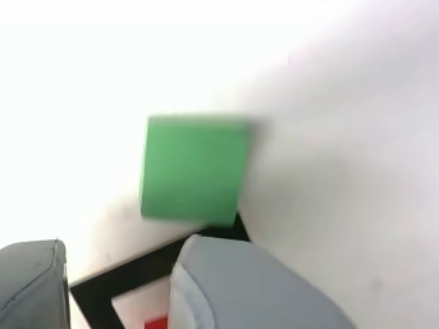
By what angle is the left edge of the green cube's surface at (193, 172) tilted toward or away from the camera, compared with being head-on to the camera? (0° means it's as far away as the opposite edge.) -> 6 degrees toward the camera
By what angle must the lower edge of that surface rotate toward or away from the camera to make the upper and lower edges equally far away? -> turn it 10 degrees toward the camera
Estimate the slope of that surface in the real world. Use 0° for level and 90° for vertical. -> 2 degrees
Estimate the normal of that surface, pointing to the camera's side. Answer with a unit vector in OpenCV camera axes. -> (0.15, 0.16, -0.98)
